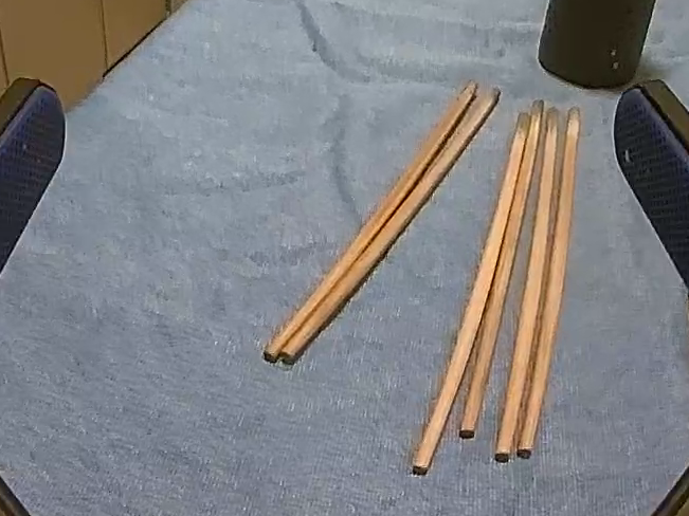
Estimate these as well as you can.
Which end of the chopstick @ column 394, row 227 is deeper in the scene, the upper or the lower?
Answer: the upper end
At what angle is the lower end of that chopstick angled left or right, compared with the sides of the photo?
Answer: left by 38 degrees
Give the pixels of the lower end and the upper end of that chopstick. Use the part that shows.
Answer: column 284, row 358 and column 495, row 88
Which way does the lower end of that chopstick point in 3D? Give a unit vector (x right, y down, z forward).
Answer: (-0.49, 0.60, -0.64)
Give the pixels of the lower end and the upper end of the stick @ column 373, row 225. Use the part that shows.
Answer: column 263, row 358 and column 474, row 83
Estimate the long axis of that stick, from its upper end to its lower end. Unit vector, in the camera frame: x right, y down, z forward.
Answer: (-0.45, 0.61, -0.65)
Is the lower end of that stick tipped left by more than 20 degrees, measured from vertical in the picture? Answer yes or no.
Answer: yes
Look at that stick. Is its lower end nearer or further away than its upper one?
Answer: nearer
